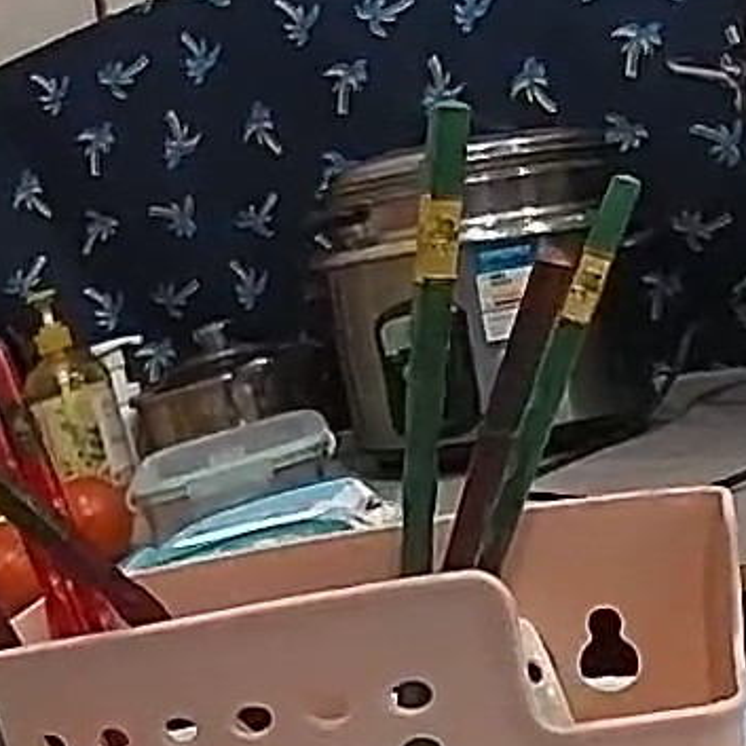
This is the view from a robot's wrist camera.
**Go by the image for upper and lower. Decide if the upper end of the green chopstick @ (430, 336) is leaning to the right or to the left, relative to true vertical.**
to the right

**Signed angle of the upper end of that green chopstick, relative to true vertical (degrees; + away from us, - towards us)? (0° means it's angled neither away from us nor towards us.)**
-4

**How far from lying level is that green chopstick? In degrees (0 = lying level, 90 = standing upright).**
76 degrees

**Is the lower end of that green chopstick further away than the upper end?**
yes

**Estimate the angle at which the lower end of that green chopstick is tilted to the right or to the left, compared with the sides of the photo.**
4 degrees to the left

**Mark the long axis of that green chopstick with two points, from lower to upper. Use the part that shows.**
(416, 575) and (452, 100)

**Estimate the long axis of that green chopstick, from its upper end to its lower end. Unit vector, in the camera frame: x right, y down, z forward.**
(-0.02, 0.98, 0.20)

